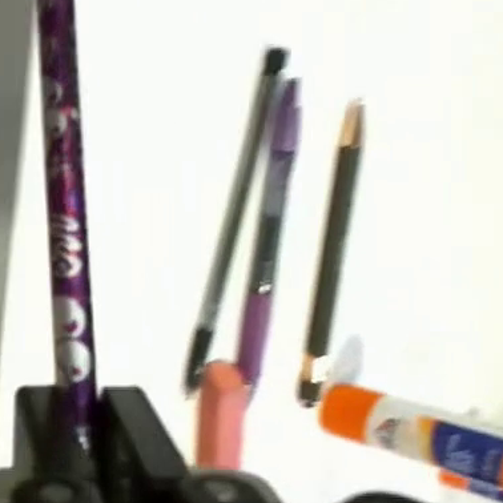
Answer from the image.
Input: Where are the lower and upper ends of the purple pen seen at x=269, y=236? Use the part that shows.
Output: x=246, y=387 and x=293, y=79
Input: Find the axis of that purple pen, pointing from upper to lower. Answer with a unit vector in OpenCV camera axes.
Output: x=-0.12, y=0.98, z=0.12
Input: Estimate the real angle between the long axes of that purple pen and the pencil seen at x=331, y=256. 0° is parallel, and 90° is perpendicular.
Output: 2°
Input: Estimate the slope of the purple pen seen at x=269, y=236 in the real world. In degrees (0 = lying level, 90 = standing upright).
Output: 1°
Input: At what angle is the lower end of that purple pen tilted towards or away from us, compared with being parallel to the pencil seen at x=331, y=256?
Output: Towards by 2°
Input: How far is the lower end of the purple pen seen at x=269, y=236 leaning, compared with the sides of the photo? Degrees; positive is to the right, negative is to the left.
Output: -9
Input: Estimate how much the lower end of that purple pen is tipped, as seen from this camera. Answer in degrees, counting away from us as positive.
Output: 6
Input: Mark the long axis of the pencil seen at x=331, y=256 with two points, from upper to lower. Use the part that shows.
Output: x=358, y=100 and x=306, y=406
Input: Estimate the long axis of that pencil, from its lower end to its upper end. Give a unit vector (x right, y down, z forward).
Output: x=0.12, y=-0.98, z=-0.16
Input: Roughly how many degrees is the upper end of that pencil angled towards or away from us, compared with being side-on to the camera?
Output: Towards by 9°
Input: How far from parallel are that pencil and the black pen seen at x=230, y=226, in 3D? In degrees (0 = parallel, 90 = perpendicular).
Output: 12°
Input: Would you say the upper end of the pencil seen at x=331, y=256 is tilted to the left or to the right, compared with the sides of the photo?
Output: Right
